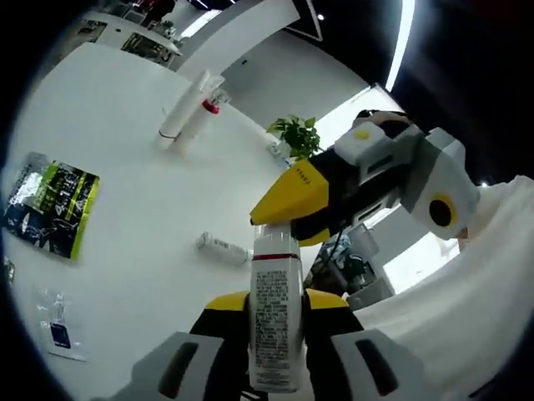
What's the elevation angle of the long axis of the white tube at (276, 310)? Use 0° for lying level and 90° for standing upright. 16°
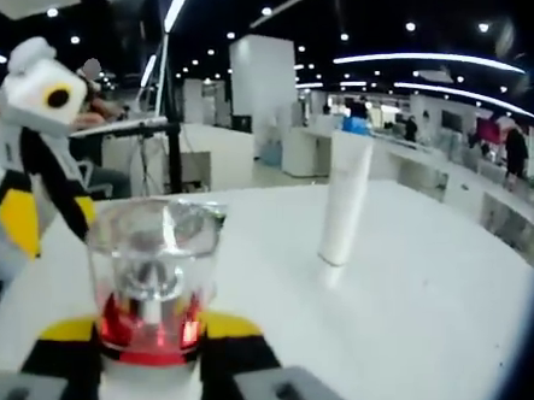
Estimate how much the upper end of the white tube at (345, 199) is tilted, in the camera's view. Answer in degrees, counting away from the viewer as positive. -14
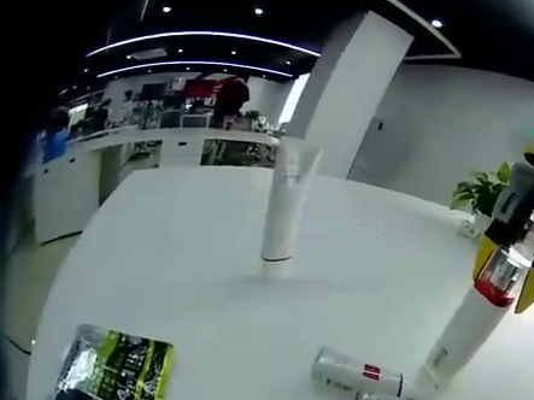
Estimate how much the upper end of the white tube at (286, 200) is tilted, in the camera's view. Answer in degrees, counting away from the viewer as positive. -16
